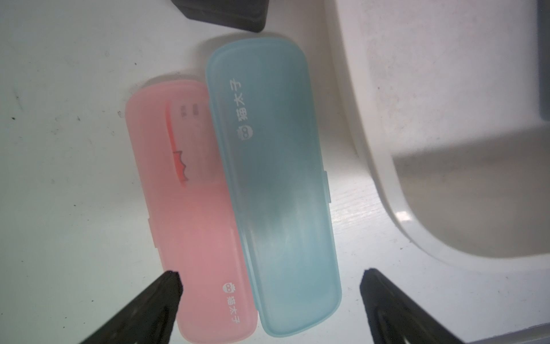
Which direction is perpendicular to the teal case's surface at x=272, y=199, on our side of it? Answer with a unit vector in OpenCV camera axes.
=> x=0.05, y=0.14, z=-0.99
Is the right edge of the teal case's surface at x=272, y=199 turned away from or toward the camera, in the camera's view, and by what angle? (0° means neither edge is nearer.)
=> Away from the camera by 2 degrees
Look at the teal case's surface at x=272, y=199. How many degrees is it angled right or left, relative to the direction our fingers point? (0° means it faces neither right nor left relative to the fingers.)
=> Right by 2 degrees
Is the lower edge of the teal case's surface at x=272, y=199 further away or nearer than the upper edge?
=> Further away
